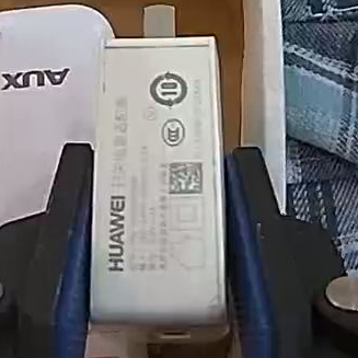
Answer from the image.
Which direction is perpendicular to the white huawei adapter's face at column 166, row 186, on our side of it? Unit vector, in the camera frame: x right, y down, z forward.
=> (-0.02, -0.31, -0.95)
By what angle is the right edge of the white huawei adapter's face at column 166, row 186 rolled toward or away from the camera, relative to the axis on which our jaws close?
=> 3° toward the camera
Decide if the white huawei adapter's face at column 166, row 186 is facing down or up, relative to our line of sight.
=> up
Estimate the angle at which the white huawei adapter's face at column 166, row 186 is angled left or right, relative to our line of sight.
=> 2° left
